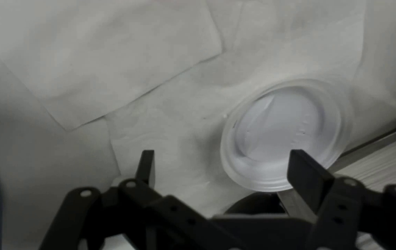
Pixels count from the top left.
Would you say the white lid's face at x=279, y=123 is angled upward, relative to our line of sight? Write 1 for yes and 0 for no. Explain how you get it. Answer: Normal (right, down, forward): x=0.13, y=0.45, z=-0.89
Result: 0
